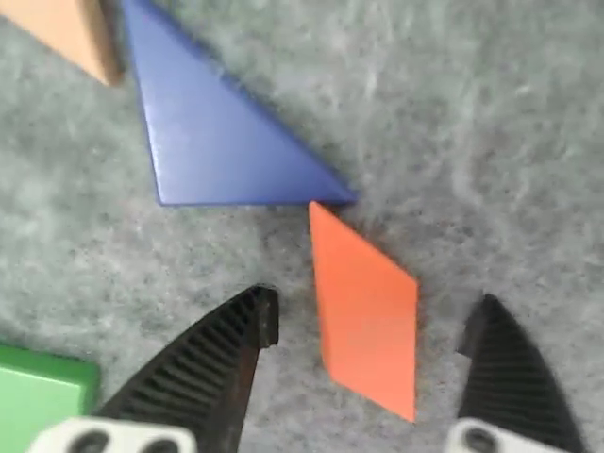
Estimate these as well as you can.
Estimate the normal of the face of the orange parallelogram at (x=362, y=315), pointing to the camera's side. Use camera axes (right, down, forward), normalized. x=0.03, y=0.34, z=-0.94
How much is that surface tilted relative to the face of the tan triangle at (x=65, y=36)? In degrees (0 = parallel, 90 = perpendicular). 6°
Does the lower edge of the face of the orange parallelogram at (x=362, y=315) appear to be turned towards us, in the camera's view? nope
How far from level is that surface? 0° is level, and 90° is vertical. 3°
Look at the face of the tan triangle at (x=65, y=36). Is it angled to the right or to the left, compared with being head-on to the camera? left
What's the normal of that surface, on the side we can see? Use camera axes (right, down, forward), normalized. x=-0.07, y=0.37, z=-0.93
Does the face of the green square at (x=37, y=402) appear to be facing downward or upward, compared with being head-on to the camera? down
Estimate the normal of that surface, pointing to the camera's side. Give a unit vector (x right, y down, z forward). x=0.01, y=0.32, z=-0.95
